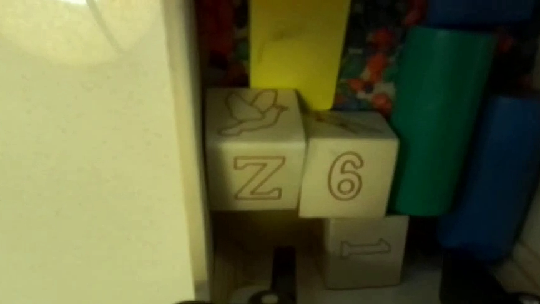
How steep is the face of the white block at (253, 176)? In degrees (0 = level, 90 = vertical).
7 deg
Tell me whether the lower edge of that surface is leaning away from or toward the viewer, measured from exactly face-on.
away from the viewer
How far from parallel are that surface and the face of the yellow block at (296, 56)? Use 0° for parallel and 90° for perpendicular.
5 deg
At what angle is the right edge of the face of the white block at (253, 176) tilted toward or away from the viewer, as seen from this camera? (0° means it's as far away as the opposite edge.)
away from the viewer by 7 deg
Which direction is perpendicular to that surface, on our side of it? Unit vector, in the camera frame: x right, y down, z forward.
(0.13, 0.43, -0.89)
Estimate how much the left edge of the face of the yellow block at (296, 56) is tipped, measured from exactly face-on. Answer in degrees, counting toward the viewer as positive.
7
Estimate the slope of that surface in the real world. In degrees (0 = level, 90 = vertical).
4 deg
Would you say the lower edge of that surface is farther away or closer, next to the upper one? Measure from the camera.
farther away
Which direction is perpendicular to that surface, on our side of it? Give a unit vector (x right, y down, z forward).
(0.06, 0.38, -0.92)
